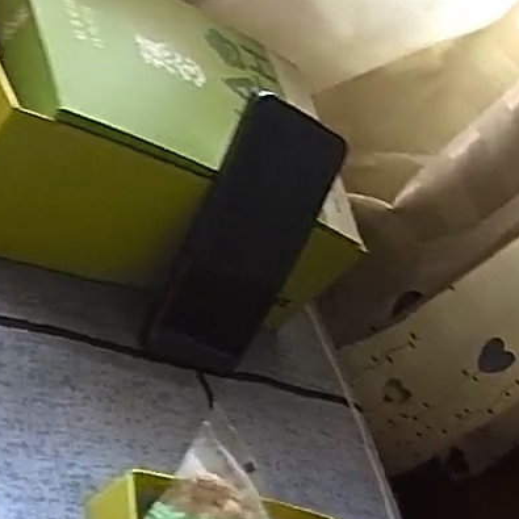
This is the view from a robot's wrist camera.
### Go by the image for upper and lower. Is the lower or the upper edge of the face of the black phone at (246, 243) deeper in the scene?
The lower edge

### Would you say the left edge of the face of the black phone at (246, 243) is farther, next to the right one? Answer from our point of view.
No

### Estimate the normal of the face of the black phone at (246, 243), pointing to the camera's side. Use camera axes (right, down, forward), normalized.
(0.53, 0.44, -0.72)

